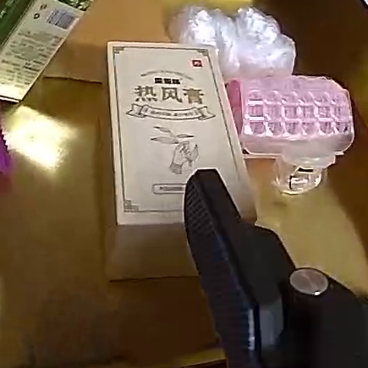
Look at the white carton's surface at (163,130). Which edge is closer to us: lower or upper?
Lower.

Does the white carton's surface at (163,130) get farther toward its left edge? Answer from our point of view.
No.

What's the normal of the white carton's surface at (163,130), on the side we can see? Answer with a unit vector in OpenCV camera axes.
(0.20, -0.55, -0.81)

